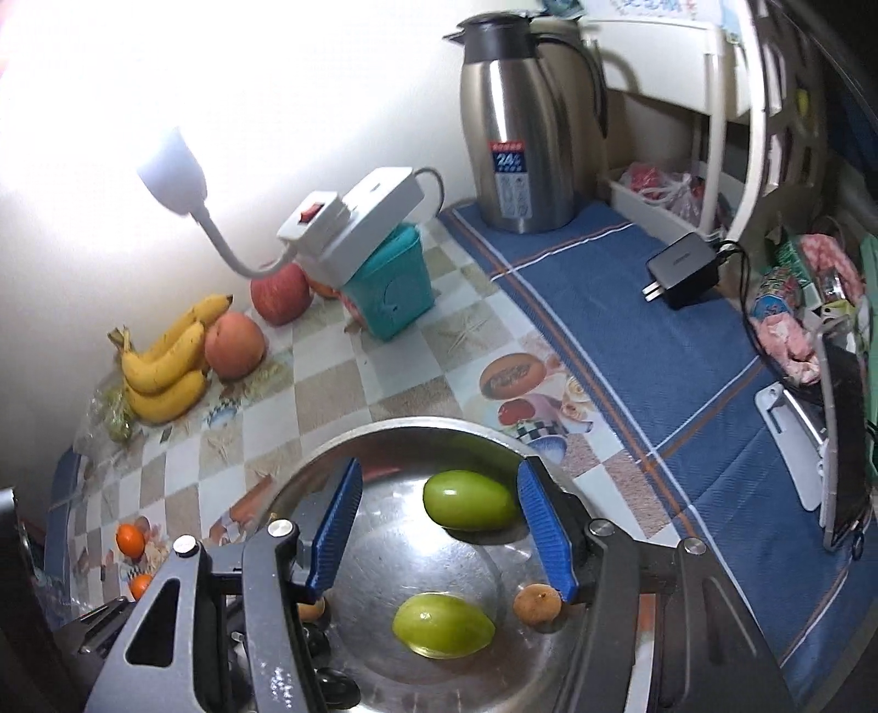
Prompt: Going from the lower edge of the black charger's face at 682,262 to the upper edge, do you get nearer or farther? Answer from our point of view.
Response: Farther.

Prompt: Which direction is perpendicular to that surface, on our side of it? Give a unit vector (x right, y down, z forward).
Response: [-0.67, -0.32, -0.67]

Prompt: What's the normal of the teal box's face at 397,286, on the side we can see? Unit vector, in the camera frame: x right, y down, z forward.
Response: [0.65, 0.52, -0.55]

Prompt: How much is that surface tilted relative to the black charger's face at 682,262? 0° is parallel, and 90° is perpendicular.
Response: 76°.

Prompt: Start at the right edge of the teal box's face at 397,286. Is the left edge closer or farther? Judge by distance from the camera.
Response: Closer.

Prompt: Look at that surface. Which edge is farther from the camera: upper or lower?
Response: Lower.

